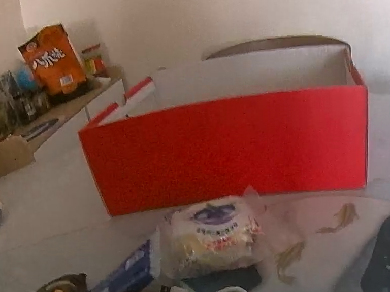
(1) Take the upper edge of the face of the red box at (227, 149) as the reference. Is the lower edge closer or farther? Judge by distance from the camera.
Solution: Farther
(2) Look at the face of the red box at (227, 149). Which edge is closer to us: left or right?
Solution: Right
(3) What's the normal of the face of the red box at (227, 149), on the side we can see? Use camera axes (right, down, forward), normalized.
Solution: [-0.23, 0.47, -0.85]
